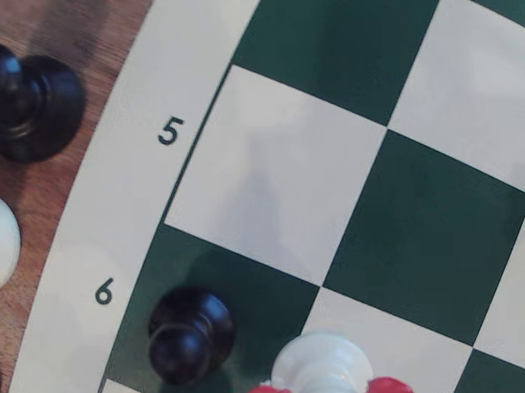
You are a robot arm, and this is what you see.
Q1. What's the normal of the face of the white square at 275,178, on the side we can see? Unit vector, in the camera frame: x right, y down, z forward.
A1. x=-0.01, y=-0.02, z=-1.00

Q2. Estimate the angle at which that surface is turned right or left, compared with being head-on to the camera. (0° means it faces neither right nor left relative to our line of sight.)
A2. right by 1°

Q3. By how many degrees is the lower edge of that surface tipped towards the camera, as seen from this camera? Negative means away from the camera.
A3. 3

